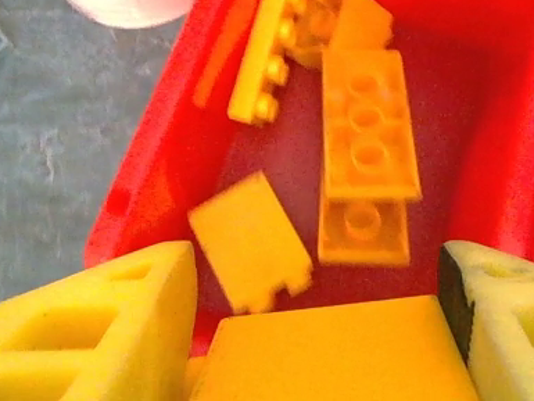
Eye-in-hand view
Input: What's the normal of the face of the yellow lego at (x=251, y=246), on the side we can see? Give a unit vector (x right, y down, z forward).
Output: (-0.09, -0.06, -0.99)
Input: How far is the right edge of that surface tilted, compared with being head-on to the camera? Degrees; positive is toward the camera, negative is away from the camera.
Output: 7
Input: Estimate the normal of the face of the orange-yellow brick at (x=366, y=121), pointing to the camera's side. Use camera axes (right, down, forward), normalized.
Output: (-0.06, -0.30, -0.95)
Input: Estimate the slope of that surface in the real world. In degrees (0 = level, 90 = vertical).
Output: 11 degrees.
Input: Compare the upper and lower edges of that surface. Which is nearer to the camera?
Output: The lower edge.
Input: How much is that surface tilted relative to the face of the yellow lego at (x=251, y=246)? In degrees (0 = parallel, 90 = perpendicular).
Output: 14 degrees.
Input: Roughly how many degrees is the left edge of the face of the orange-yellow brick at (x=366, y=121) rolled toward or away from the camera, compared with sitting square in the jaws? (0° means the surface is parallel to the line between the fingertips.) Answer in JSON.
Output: {"direction": "toward", "degrees": 3}
